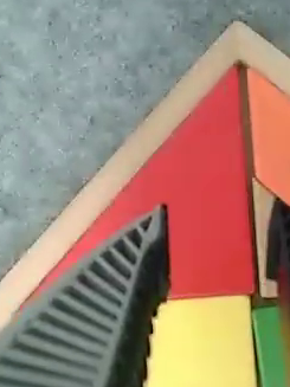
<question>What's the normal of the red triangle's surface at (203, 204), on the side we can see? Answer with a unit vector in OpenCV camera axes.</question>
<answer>(-0.26, -0.13, -0.96)</answer>
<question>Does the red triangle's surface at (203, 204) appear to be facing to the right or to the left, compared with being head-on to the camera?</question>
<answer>To the left</answer>
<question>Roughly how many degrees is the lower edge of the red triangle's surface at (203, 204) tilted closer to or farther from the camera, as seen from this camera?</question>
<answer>7 degrees closer to the camera</answer>
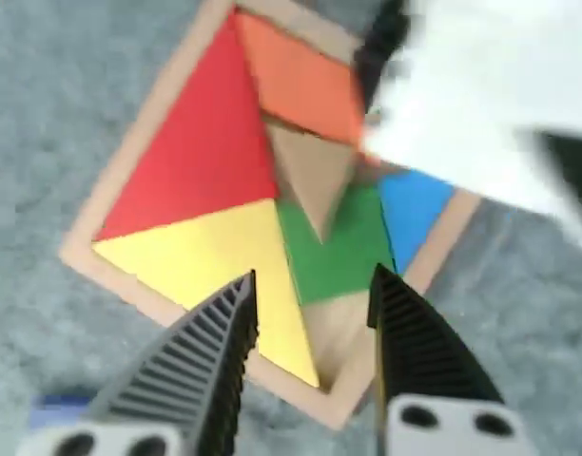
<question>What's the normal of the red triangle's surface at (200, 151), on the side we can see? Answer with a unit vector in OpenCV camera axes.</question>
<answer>(-0.15, 0.00, -0.99)</answer>
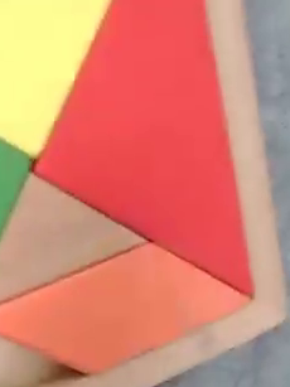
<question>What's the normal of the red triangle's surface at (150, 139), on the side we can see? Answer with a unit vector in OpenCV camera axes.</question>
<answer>(0.58, 0.00, -0.81)</answer>
